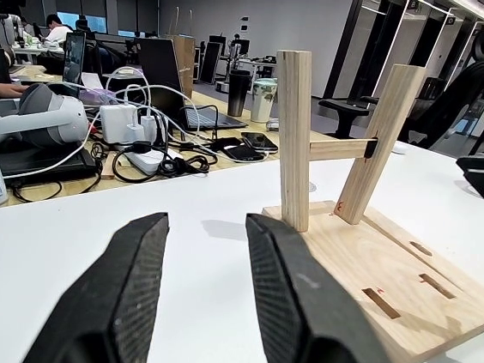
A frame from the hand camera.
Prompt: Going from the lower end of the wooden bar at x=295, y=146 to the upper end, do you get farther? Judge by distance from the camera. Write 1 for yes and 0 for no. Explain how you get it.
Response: Ends: upper x=294, y=47; lower x=295, y=231
Axis, lower to upper (right, down, forward): x=-0.10, y=-0.93, z=-0.36
Result: 0

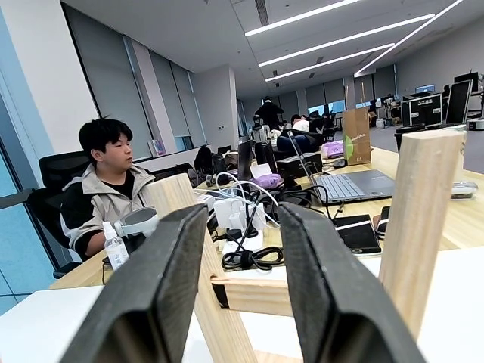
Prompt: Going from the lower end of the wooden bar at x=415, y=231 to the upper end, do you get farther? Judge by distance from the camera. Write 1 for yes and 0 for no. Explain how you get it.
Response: Ends: upper x=432, y=131; lower x=398, y=332
Axis, lower to upper (right, down, forward): x=-0.07, y=-0.97, z=-0.23
Result: 0

